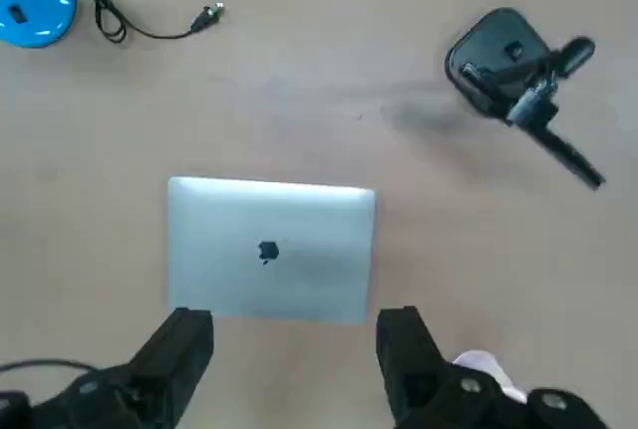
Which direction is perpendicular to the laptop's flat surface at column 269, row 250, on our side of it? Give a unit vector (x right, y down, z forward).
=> x=-0.02, y=0.22, z=-0.98
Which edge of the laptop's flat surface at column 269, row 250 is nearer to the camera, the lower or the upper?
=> Upper
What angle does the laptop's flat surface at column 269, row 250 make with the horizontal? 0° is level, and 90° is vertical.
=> 1°
